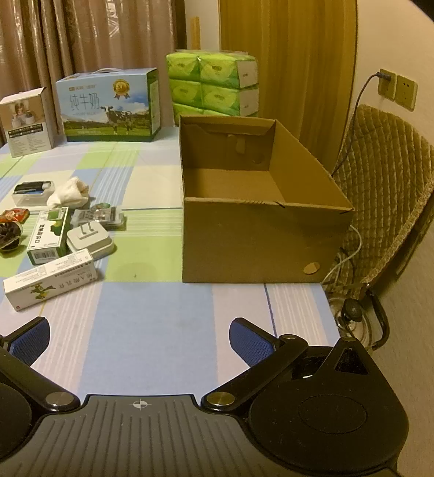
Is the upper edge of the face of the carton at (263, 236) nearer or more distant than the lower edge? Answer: nearer
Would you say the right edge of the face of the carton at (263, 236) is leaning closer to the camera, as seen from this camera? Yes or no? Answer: no
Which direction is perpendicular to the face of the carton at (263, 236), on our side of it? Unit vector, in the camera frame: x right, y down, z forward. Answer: (0.10, 0.65, -0.76)
